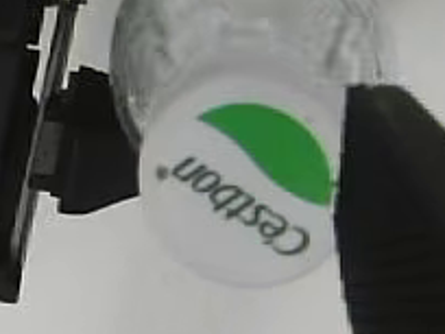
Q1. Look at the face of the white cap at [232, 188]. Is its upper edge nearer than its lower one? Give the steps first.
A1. Normal (right, down, forward): x=-0.08, y=0.33, z=-0.94
Result: yes

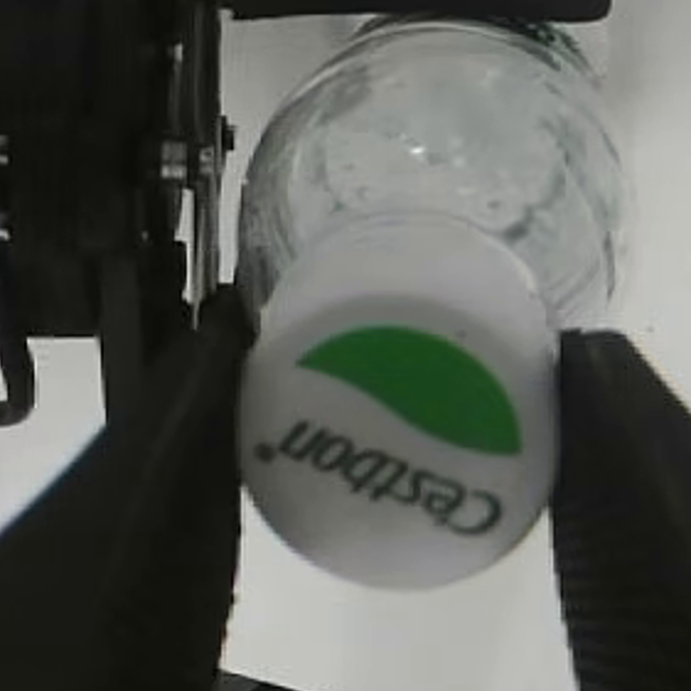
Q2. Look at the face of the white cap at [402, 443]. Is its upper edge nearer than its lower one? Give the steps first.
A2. Normal (right, down, forward): x=-0.15, y=0.39, z=-0.91
Result: yes

